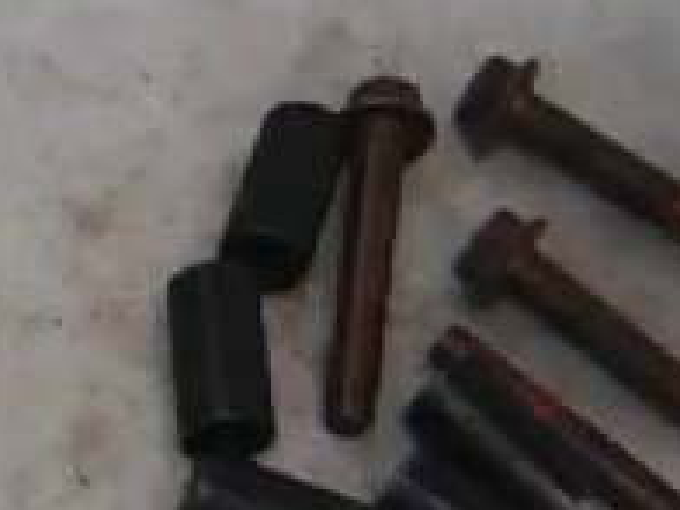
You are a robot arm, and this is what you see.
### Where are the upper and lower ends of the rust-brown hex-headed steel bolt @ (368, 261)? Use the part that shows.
(392, 78) and (345, 435)

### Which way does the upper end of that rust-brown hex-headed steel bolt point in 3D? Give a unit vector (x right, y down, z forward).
x=0.09, y=-0.83, z=0.56

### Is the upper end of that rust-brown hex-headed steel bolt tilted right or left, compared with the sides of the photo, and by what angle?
7° right

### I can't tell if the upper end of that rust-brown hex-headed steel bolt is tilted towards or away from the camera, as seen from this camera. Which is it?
away

